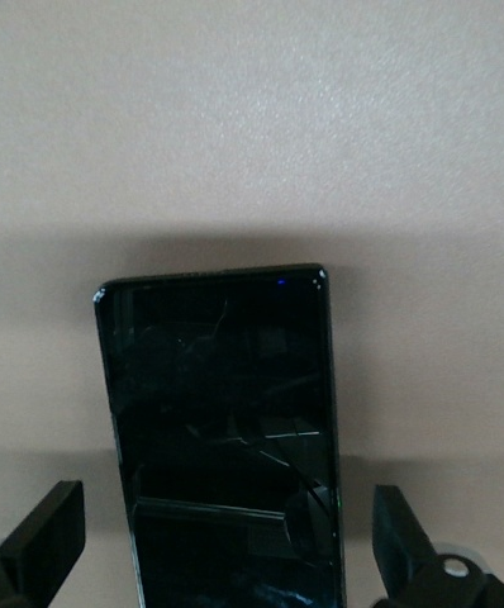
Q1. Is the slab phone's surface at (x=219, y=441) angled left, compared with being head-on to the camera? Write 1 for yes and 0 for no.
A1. 1

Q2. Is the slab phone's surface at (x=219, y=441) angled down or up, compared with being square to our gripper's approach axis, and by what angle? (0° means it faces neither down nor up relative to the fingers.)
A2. 6 degrees down.

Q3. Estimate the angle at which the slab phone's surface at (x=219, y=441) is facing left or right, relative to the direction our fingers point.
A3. 6 degrees left.

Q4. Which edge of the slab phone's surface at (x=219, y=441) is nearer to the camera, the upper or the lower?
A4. The upper edge.

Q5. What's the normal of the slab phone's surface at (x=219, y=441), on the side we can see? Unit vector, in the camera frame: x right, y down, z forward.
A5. x=-0.12, y=0.19, z=-0.97

